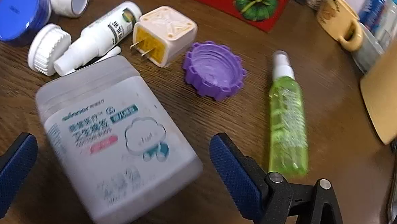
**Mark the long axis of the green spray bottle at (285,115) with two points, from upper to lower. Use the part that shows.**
(281,50) and (279,179)

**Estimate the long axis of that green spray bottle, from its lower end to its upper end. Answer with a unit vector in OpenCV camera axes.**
x=0.24, y=-0.82, z=0.52

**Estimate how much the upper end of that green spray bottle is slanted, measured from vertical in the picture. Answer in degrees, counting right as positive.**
1

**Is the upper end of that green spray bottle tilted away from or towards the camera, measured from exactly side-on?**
away

